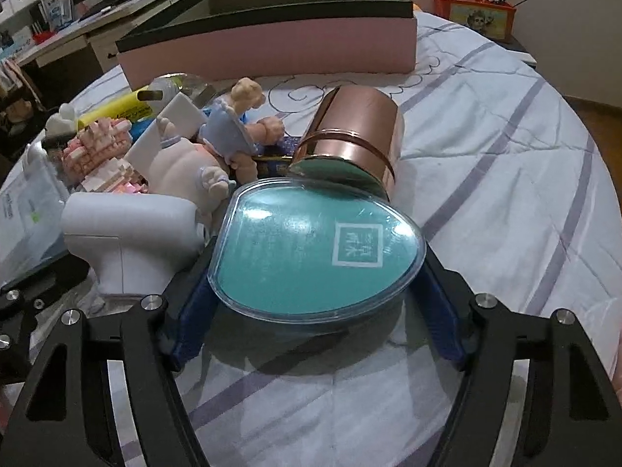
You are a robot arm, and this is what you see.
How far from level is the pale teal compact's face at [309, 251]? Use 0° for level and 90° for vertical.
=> 7°
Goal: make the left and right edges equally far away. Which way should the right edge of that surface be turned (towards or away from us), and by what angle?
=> turn it away from us by 3°
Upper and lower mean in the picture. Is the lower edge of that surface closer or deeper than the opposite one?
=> closer
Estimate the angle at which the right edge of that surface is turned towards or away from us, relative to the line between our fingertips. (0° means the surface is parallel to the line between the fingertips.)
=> towards by 1°
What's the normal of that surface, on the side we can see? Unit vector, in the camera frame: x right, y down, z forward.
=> [-0.04, -0.47, -0.88]
